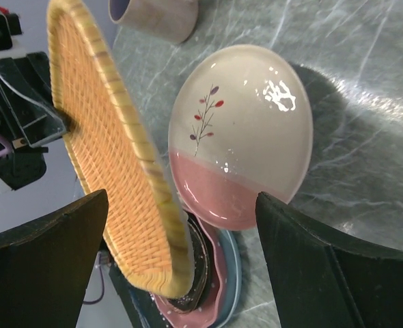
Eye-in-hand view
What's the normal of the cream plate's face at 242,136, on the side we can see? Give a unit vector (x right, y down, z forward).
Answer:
(-0.74, -0.01, -0.68)
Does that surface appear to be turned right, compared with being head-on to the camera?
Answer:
no
